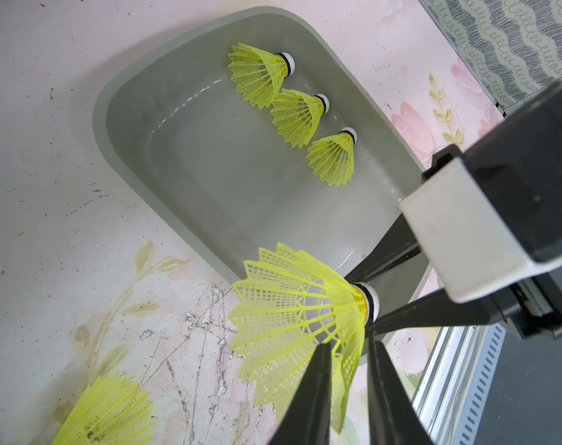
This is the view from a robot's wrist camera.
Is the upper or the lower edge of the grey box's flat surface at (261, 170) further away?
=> The upper edge.
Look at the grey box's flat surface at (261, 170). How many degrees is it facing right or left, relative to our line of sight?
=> Right by 8 degrees.
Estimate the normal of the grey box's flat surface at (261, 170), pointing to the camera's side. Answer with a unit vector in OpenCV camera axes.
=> x=0.19, y=-0.15, z=-0.97
